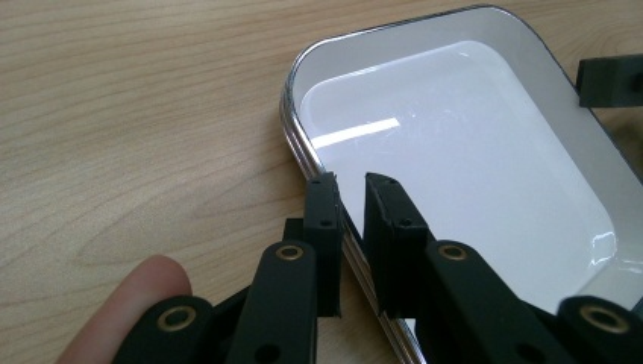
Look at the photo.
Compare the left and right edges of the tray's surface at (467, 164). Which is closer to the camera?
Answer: the left edge
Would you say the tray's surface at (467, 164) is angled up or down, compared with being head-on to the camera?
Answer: up
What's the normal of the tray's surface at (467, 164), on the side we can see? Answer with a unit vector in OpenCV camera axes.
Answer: (0.31, -0.24, -0.92)
